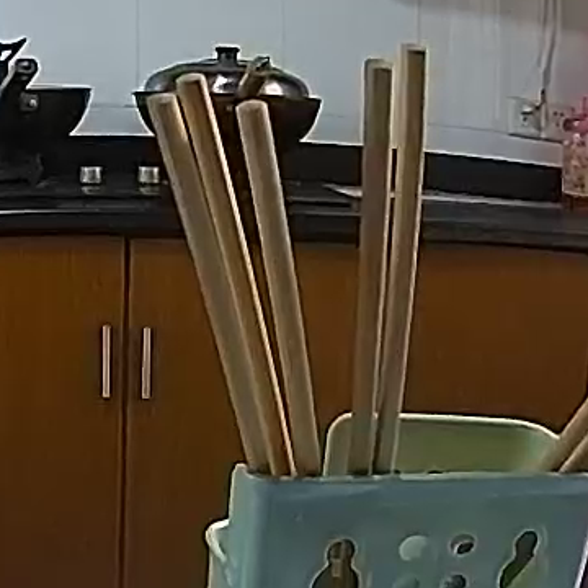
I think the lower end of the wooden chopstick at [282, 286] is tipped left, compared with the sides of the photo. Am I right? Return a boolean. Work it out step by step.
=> Ends: lower [309, 474]; upper [249, 99]
Result: false
